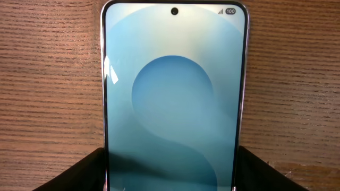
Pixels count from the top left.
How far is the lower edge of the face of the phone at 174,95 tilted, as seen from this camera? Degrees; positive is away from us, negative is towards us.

7

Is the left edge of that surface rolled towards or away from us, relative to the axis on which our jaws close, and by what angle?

0°

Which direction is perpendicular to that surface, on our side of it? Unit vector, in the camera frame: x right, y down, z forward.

[-0.01, 0.11, -0.99]

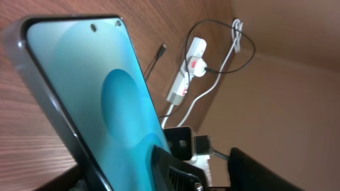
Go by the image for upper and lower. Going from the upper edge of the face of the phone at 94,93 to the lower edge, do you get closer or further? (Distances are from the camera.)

Closer

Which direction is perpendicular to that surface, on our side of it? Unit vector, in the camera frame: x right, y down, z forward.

[0.92, -0.15, -0.35]

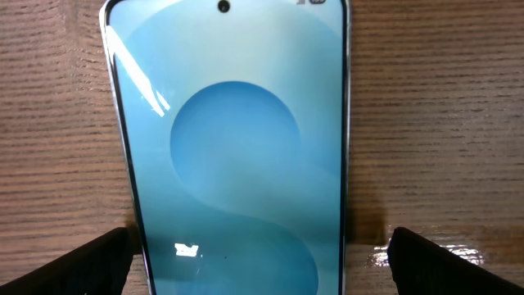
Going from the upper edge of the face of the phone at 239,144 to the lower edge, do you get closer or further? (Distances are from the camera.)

Further

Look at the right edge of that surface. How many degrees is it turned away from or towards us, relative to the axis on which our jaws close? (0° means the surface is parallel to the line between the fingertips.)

Away from us by 1°

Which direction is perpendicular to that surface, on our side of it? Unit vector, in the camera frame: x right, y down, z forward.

[0.02, 0.21, -0.98]

